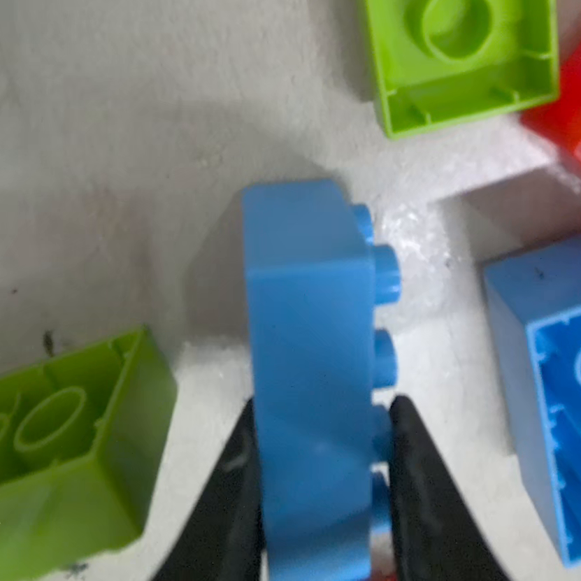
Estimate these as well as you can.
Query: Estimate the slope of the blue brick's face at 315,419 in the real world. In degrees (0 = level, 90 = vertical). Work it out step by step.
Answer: Normal (right, down, forward): x=0.03, y=0.52, z=-0.85
Up: x=0.03, y=0.55, z=-0.84
Result: 2°
